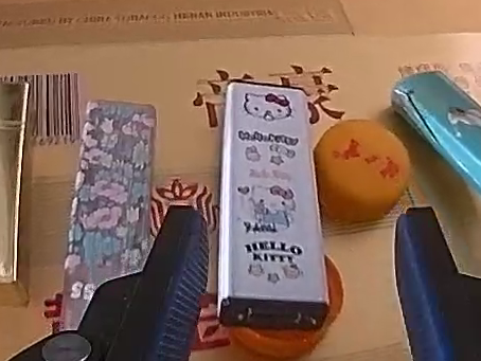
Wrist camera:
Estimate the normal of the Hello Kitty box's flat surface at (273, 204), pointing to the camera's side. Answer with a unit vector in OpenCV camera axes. [0.13, -0.67, -0.73]
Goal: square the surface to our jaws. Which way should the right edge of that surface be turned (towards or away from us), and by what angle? Turn it 10° towards us
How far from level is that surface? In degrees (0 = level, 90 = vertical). 9°
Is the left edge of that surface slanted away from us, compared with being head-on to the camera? No
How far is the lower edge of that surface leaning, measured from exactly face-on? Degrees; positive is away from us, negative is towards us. -40
